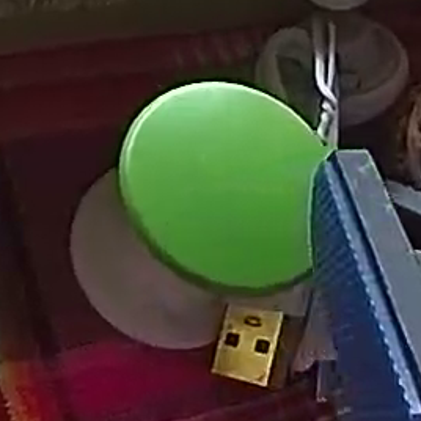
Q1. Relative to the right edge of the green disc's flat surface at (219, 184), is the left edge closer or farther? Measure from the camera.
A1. Closer

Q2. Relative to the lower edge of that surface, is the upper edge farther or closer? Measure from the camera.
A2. Farther

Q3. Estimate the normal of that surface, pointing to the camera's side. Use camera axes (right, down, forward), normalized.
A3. x=0.26, y=-0.38, z=-0.89

